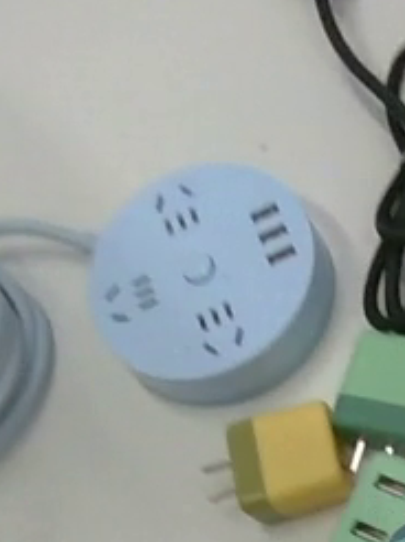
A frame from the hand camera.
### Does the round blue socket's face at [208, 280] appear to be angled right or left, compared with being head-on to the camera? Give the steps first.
Normal (right, down, forward): [-0.40, -0.47, -0.79]
Result: left

